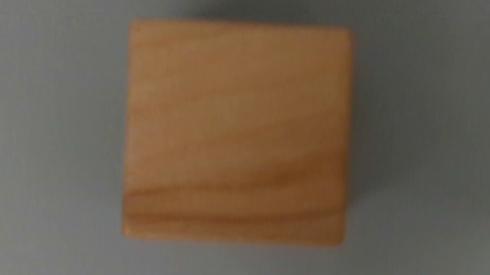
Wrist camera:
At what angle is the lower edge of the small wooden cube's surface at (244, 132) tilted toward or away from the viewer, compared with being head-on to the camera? 0 degrees
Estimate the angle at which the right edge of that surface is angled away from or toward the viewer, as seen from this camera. 2 degrees toward
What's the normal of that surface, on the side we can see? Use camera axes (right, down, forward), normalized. x=-0.03, y=0.00, z=-1.00
